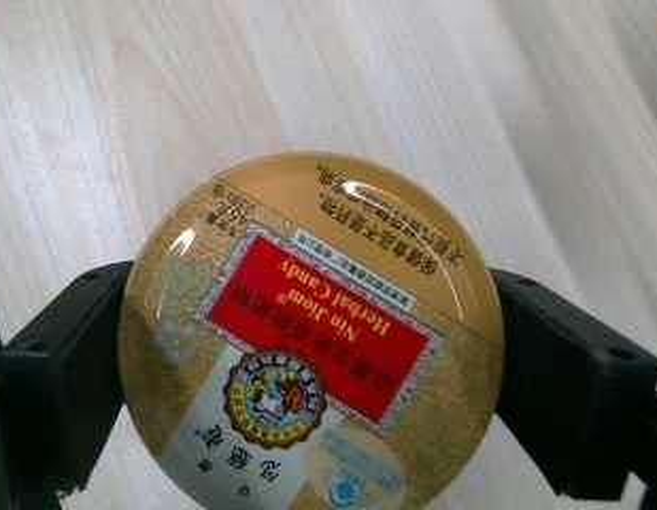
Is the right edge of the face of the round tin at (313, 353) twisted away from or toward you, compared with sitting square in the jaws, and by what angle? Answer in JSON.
{"direction": "toward", "degrees": 3}

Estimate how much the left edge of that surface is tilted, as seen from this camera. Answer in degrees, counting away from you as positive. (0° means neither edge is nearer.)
-5

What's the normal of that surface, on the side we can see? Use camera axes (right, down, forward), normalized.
x=0.11, y=-0.04, z=-0.99

